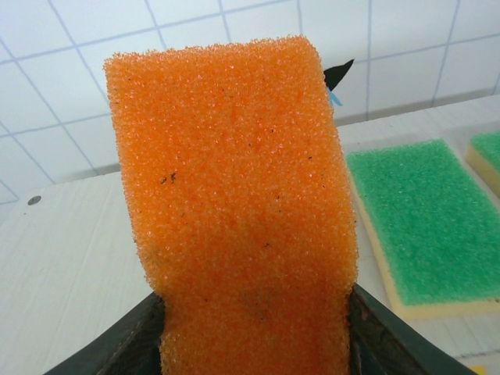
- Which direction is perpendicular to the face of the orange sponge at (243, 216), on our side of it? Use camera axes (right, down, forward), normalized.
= [-0.04, -0.17, -0.99]
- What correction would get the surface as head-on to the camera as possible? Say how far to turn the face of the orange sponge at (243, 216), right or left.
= turn it 3° right
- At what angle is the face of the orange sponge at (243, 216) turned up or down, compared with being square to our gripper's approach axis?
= 35° up
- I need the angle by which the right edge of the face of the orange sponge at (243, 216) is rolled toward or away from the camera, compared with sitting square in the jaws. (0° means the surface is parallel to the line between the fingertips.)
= 1° toward
